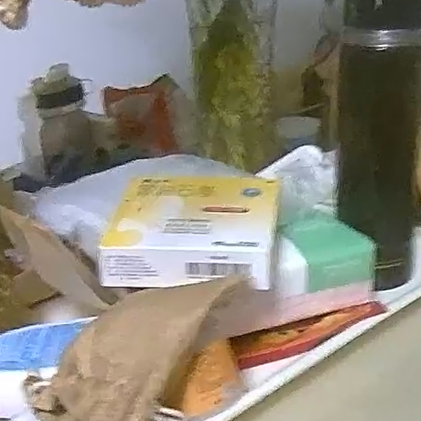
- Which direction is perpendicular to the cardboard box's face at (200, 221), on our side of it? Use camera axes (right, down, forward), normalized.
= (-0.02, -0.88, -0.48)
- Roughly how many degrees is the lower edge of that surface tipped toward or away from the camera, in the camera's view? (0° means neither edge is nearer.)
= 61° toward
